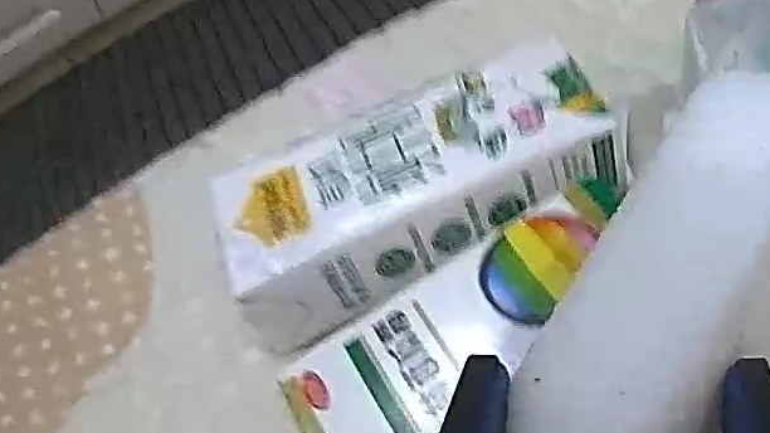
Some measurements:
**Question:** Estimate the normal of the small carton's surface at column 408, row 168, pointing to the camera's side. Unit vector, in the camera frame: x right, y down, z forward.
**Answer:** [-0.28, -0.56, -0.78]

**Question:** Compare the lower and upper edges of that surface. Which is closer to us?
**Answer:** Lower.

